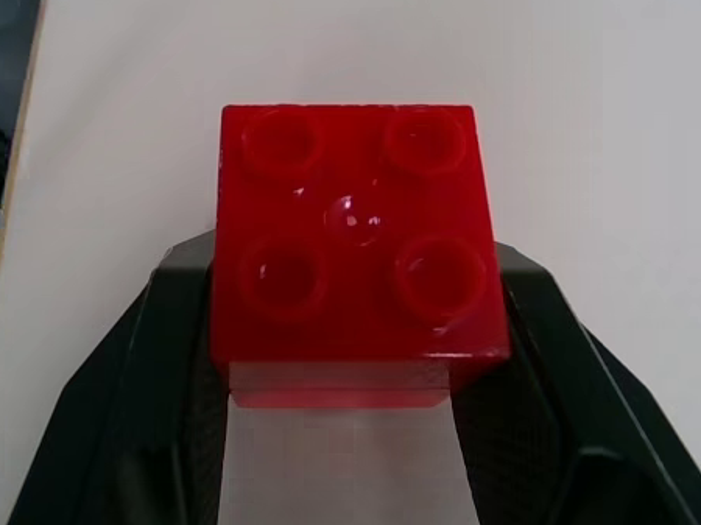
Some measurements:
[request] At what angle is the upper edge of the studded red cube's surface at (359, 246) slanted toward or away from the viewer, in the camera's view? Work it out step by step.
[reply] Normal (right, down, forward): x=0.09, y=-0.33, z=-0.94
Result: away from the viewer by 21 degrees
